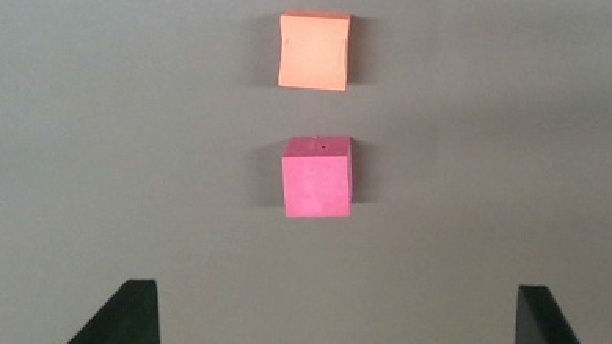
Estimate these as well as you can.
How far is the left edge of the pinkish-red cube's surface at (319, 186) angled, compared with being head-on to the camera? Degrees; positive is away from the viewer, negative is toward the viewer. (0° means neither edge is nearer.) 5
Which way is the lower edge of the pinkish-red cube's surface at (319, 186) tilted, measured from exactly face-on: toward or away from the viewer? away from the viewer
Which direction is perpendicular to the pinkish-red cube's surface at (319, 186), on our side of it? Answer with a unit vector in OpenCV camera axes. [-0.10, 0.34, -0.94]
